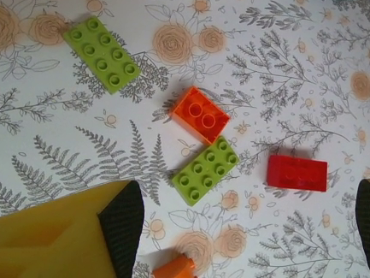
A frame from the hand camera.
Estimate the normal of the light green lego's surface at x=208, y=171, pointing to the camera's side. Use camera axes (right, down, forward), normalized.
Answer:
[0.31, -0.03, -0.95]
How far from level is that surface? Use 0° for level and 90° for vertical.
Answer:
2°
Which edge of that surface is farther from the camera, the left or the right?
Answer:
right
